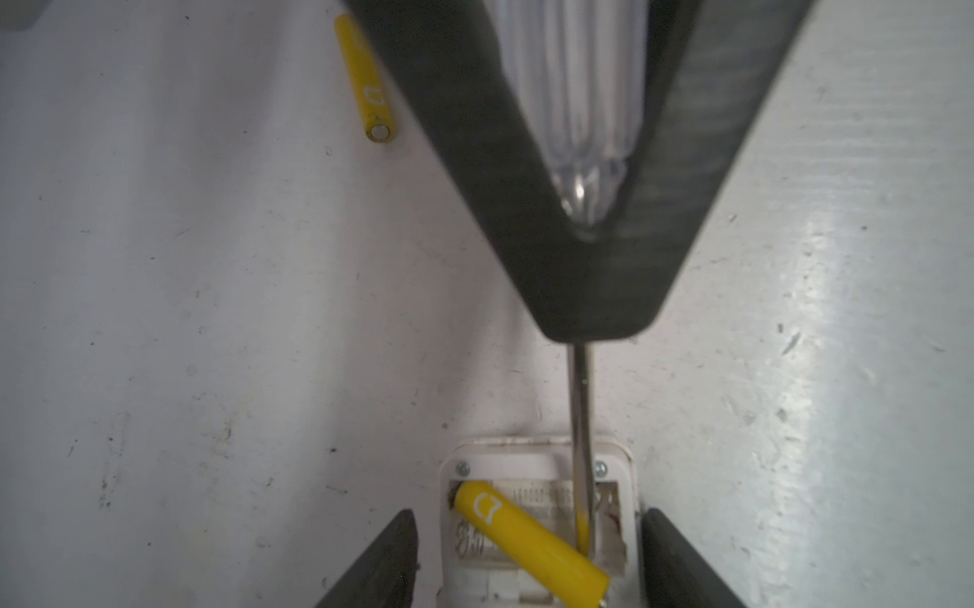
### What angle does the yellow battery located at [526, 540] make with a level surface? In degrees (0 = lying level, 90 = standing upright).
8 deg

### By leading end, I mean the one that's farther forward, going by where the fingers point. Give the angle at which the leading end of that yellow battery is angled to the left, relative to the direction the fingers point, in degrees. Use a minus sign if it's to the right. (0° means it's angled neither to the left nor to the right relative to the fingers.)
58

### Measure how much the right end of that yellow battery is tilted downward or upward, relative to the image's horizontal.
Down by 38 deg

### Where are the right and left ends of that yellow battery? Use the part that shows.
[602, 600] and [458, 488]

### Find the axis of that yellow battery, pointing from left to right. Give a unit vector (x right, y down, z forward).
[0.79, 0.37, -0.48]

